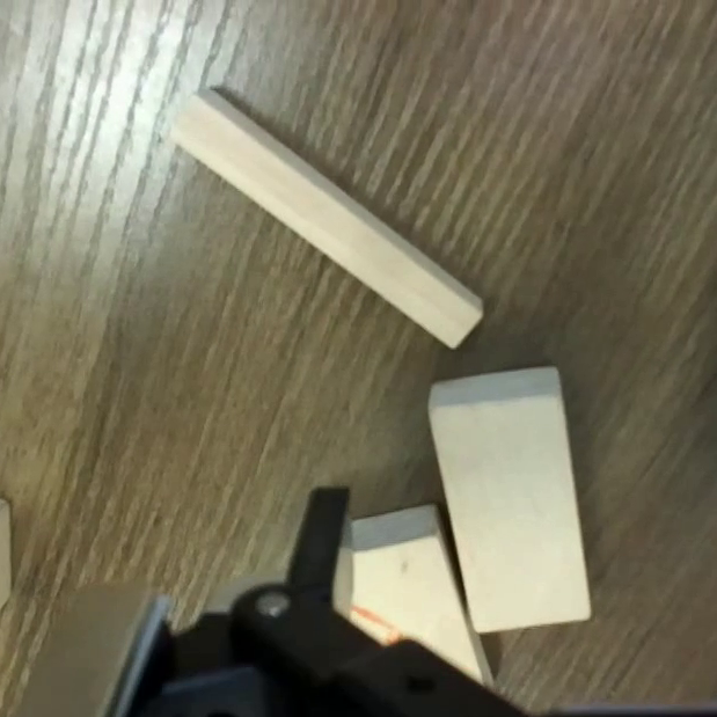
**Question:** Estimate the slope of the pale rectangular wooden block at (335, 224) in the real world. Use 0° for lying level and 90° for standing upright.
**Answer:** 0°

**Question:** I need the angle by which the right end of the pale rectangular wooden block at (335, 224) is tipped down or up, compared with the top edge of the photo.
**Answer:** 37° down

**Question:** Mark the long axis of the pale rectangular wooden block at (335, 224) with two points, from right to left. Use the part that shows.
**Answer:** (474, 327) and (183, 109)

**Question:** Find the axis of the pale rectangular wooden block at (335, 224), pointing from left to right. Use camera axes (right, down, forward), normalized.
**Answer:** (0.81, 0.58, 0.10)

